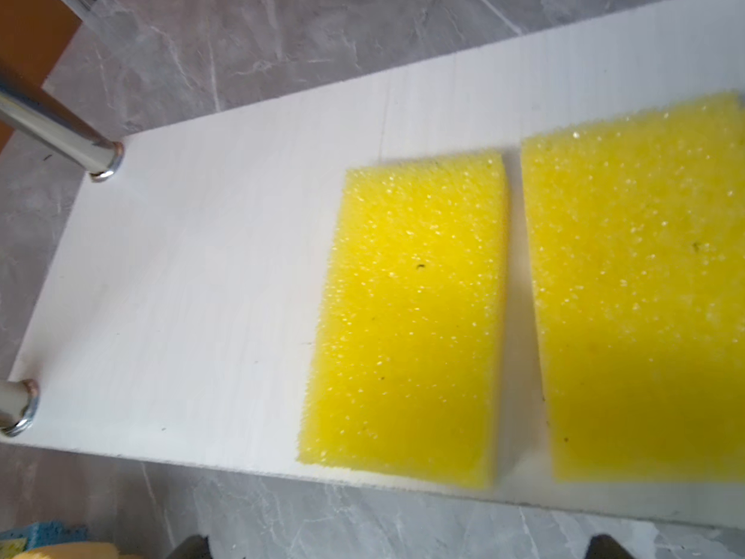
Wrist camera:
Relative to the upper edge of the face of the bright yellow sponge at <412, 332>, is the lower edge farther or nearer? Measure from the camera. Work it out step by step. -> Normal (right, down, forward): x=-0.38, y=-0.40, z=-0.83
Result: nearer
